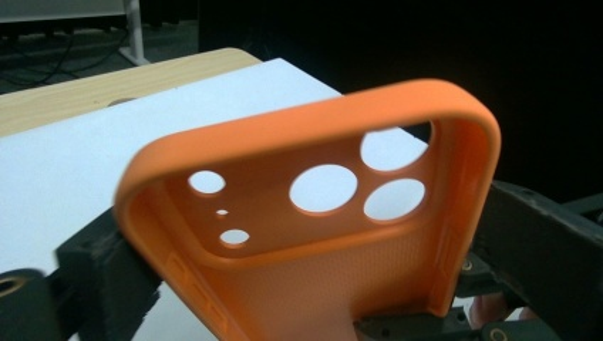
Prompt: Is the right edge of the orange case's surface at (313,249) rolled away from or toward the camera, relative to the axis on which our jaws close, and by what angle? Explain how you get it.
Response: Normal (right, down, forward): (0.10, 0.60, -0.80)
Line between the fingertips: (1.00, 0.00, 0.00)
Result: away by 6 deg

